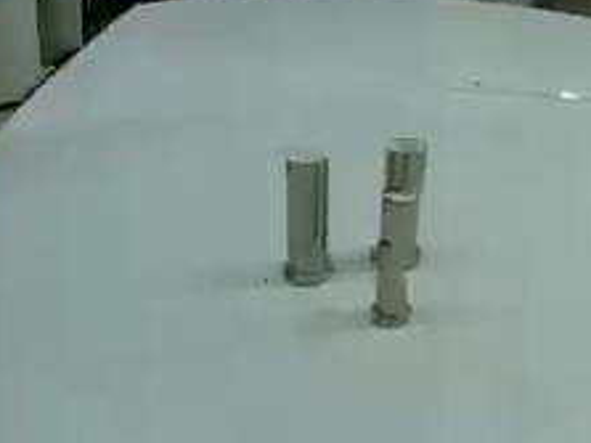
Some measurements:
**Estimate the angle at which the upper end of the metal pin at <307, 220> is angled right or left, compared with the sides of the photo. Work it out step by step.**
Ends: upper <307, 154>; lower <308, 285>
Result: 0°

